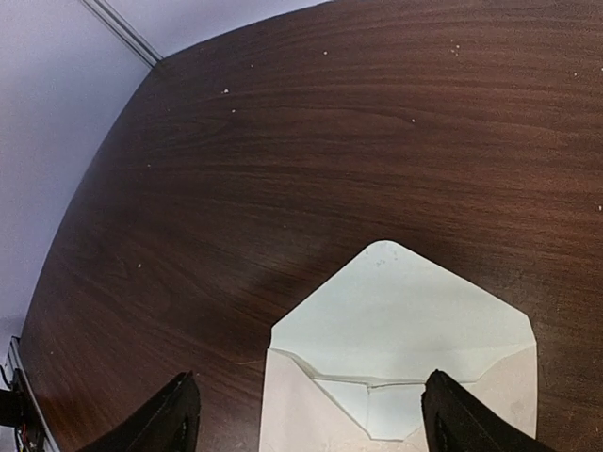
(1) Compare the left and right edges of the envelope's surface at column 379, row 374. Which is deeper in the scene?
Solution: Left.
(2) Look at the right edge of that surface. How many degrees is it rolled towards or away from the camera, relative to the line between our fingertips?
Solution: 24 degrees towards.
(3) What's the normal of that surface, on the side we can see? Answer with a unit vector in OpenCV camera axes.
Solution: [-0.44, -0.41, -0.80]
